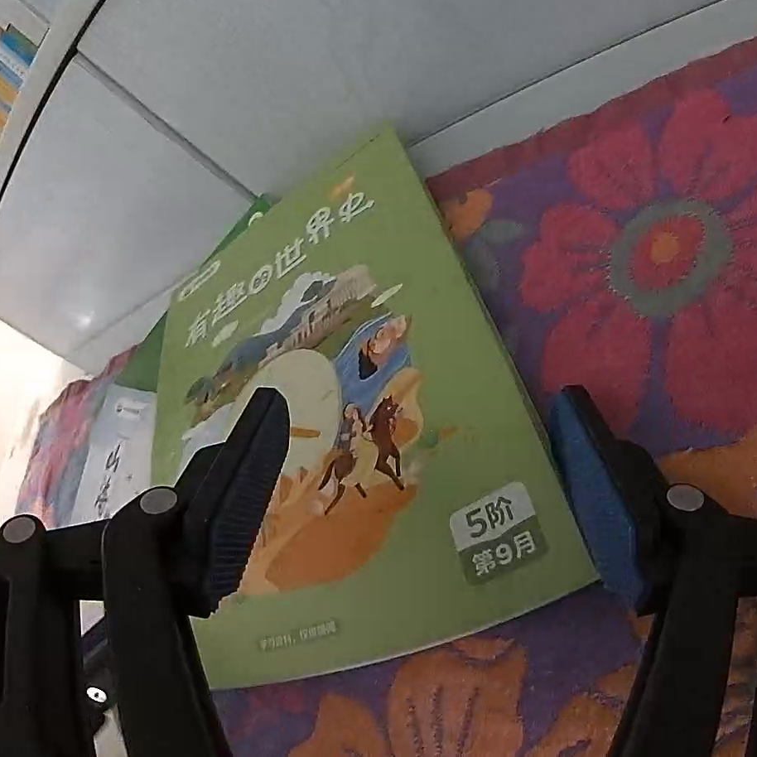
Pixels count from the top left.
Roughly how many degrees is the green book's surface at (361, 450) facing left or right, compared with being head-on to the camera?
42° left.

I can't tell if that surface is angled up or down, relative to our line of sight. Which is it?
Up.

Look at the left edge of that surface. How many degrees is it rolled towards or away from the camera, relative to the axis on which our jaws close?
35° away.

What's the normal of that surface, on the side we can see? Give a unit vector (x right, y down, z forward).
[-0.61, -0.38, -0.69]

